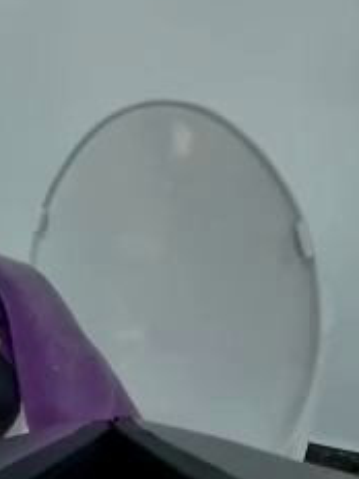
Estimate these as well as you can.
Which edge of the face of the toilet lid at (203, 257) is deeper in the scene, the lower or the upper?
lower
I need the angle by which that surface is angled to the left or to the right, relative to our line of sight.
19° left
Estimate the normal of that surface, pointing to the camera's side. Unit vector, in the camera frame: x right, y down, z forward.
[-0.38, 0.23, -0.90]
